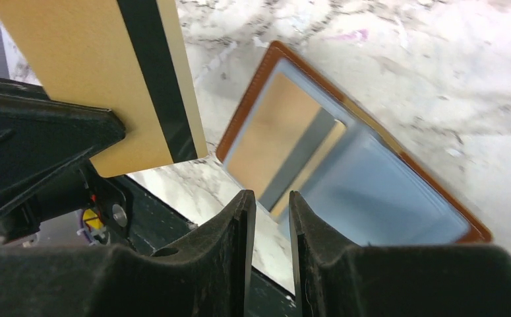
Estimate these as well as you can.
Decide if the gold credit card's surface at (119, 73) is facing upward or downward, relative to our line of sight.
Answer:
Down.
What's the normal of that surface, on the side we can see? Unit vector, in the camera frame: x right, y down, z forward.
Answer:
(0.25, 0.62, -0.74)
